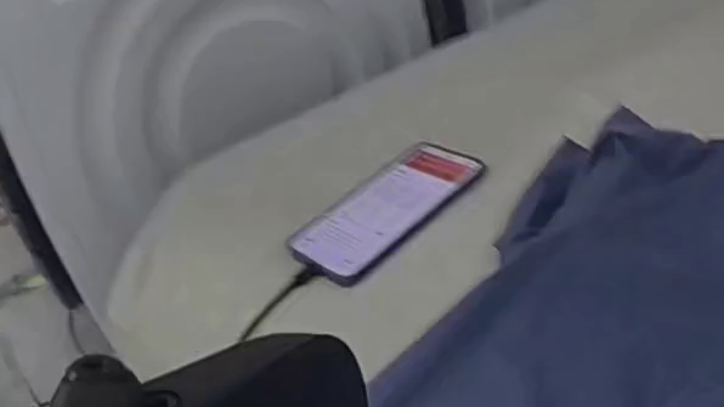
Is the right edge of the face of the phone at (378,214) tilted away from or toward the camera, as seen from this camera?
toward
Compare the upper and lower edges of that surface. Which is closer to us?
lower
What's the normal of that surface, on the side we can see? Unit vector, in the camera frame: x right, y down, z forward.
[-0.28, -0.80, -0.53]
